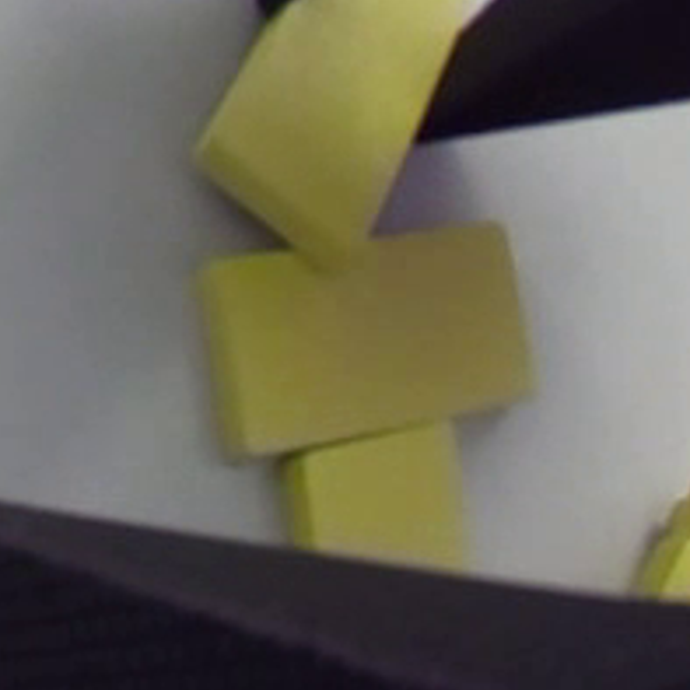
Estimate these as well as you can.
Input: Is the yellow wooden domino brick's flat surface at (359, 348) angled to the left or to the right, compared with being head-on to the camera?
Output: Right.
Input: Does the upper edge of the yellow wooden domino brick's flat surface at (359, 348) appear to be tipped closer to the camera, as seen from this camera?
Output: No.
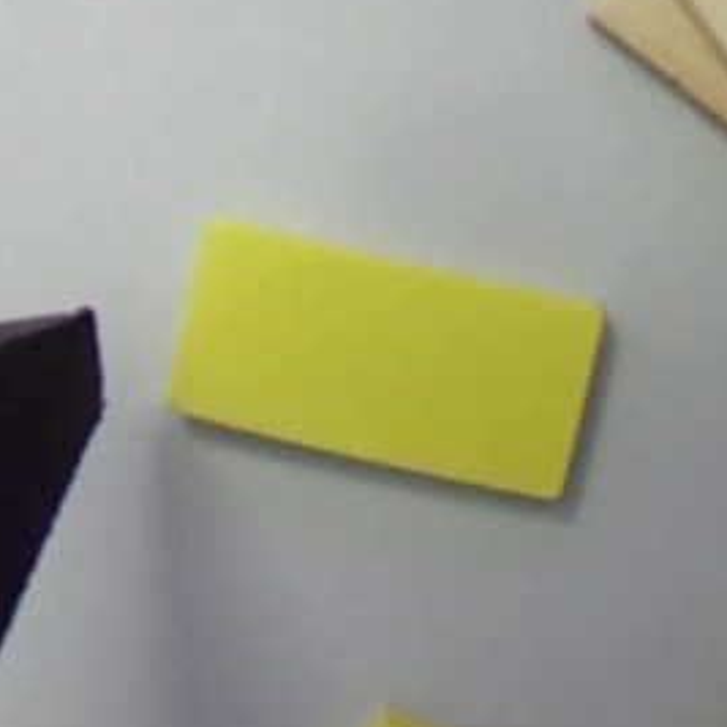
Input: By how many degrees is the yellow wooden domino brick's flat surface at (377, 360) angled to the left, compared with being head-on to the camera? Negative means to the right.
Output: 3
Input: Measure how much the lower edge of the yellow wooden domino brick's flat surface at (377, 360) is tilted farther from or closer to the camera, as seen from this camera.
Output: Farther by 7°.
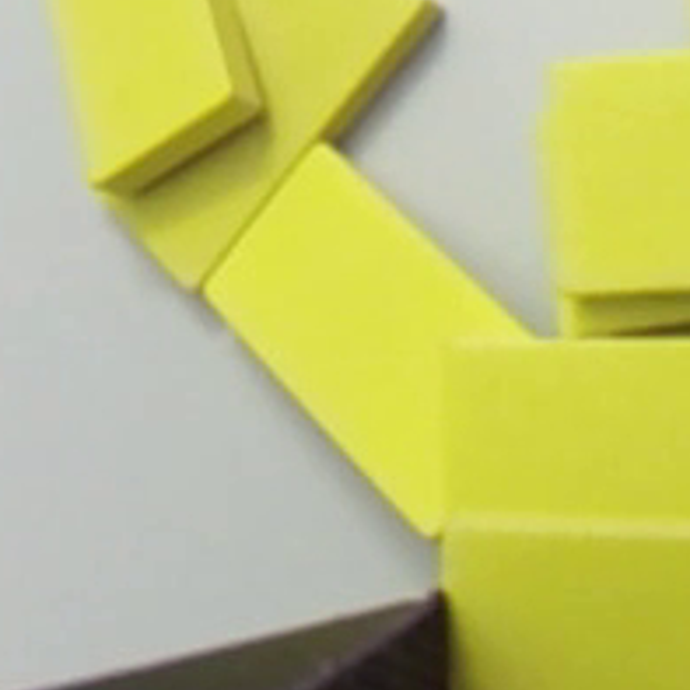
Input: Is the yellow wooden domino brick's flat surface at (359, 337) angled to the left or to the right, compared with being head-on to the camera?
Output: Left.
